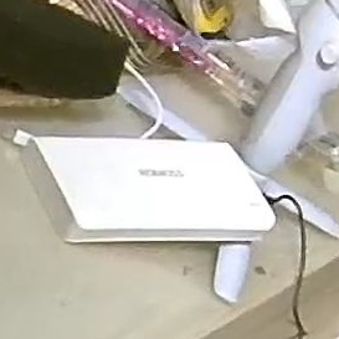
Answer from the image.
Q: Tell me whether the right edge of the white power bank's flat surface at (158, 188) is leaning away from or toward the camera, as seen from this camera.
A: away
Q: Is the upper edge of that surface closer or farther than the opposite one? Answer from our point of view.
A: farther
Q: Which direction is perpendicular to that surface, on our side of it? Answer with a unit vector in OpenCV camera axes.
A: [0.38, -0.70, -0.60]
